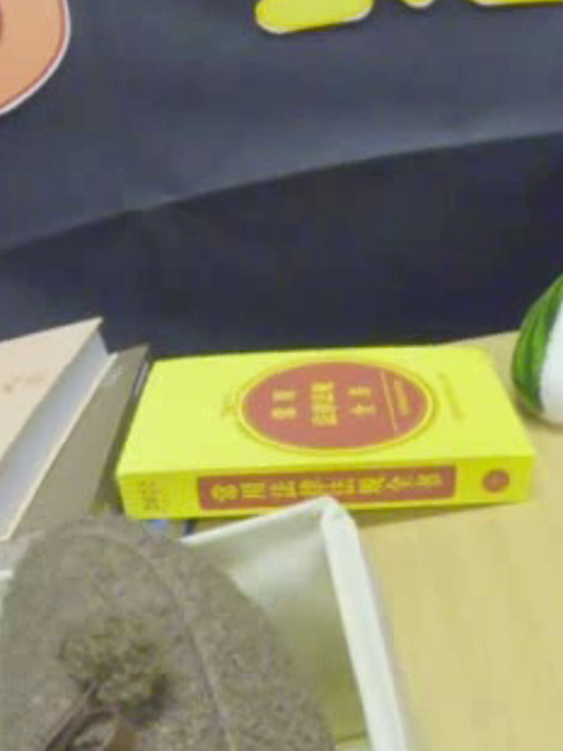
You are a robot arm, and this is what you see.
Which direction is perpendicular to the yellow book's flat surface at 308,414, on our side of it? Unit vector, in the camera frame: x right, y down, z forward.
[-0.06, -0.88, -0.47]
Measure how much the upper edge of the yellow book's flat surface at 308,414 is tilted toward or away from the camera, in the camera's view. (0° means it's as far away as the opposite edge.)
59 degrees away from the camera
